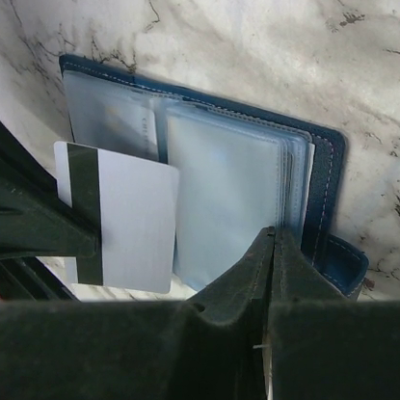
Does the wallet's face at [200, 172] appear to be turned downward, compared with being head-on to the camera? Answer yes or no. Yes.
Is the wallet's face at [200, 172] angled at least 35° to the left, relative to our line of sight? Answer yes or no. Yes.
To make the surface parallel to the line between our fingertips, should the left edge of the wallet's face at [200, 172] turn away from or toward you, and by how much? Turn it 29° toward me.
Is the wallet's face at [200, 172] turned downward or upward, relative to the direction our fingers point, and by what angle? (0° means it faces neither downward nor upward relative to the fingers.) 27° up.
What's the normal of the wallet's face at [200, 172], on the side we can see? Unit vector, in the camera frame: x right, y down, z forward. [-0.67, 0.37, -0.65]
